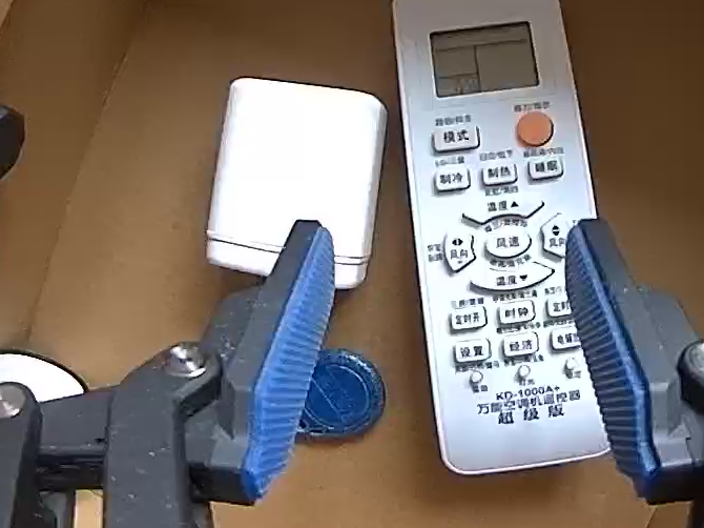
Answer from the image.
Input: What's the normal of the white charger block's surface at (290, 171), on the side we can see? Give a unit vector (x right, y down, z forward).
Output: (-0.15, 0.07, -0.99)
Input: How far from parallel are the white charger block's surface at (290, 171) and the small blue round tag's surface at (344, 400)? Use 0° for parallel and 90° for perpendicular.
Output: 2°
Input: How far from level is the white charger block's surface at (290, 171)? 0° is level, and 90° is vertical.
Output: 3°
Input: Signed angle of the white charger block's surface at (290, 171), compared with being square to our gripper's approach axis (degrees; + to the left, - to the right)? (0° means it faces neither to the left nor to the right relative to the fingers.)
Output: 0
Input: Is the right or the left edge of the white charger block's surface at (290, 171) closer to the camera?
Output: Right
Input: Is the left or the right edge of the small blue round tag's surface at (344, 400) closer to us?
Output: Right
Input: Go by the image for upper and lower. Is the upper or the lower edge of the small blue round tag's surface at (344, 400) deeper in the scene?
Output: Lower
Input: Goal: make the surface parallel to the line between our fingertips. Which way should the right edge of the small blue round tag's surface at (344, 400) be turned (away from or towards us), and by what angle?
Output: Turn it away from us by 1°
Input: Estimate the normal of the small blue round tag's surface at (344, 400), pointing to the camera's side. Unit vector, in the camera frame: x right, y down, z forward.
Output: (-0.17, 0.09, -0.98)
